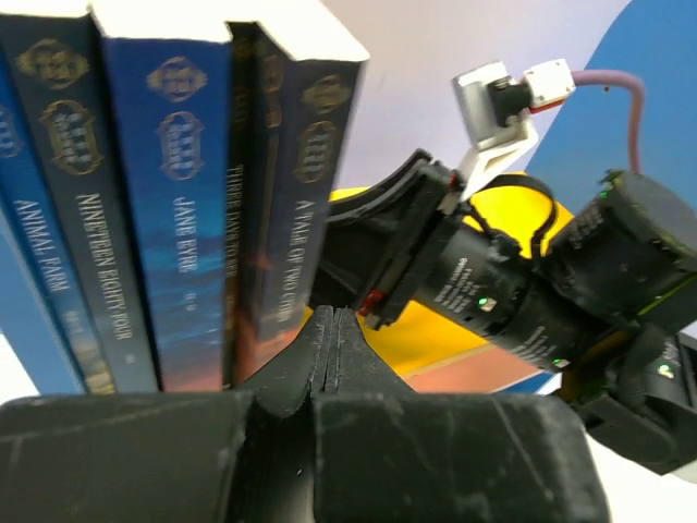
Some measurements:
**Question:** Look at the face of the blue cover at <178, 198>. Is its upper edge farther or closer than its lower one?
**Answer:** closer

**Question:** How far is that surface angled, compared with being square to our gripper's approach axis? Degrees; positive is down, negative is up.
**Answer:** 1

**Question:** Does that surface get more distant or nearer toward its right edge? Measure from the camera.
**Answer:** more distant

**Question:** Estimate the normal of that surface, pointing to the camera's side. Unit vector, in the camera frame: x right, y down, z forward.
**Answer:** x=0.42, y=0.70, z=-0.57

